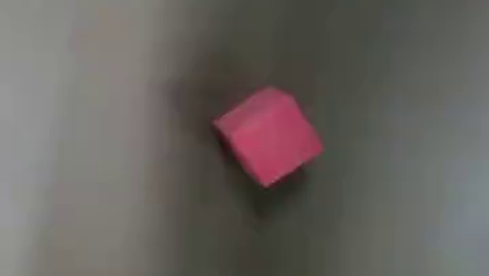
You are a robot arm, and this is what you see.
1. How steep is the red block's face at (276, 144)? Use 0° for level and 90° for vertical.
3 degrees
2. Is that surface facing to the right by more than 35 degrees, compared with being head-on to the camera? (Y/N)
N
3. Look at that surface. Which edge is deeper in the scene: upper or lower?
lower
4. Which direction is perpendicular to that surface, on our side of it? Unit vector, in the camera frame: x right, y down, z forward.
(0.23, 0.20, -0.95)
